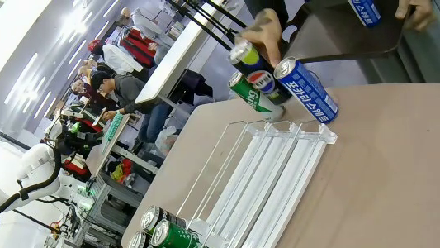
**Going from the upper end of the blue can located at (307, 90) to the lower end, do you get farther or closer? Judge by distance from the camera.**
Farther.

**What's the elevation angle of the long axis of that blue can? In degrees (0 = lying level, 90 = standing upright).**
86°.

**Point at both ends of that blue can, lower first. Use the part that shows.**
(333, 119) and (279, 63)

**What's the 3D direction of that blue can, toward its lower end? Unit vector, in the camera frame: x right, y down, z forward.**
x=0.75, y=0.57, z=0.34

